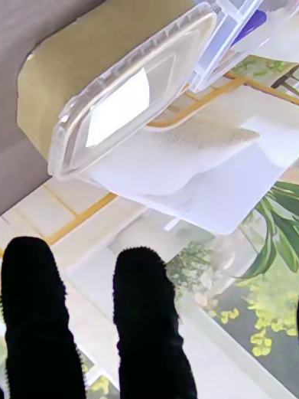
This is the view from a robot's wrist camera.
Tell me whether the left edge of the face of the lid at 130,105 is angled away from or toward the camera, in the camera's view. toward
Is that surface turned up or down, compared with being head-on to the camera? down
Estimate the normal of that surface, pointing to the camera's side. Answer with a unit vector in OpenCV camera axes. [0.69, 0.70, -0.17]
